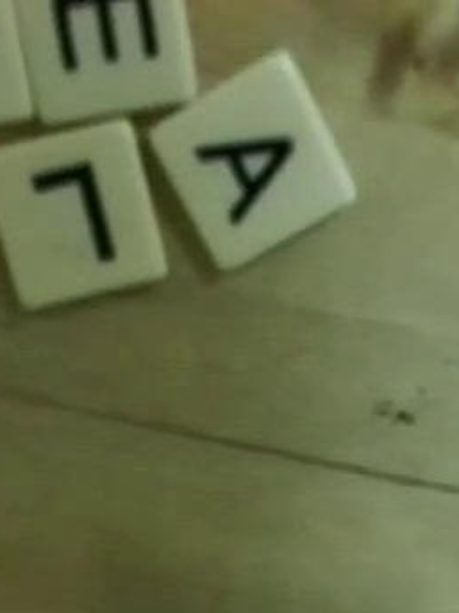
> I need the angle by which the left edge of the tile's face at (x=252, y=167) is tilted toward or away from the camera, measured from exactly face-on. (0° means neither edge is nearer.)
1 degree toward.
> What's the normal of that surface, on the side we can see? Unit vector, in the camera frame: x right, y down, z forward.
(0.00, 0.10, -0.99)
